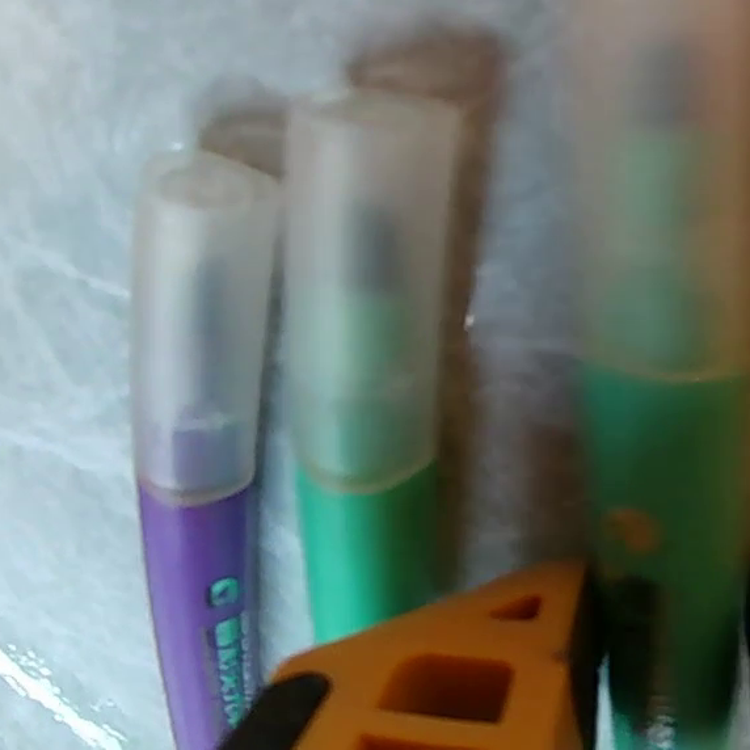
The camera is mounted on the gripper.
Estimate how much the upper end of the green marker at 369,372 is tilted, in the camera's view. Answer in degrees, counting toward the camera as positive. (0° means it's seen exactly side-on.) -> 23
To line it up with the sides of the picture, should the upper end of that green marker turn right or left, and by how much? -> 0°.
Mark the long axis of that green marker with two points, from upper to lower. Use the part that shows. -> 379,92 and 381,645
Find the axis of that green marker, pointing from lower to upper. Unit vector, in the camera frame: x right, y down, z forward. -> [0.02, -0.94, -0.35]
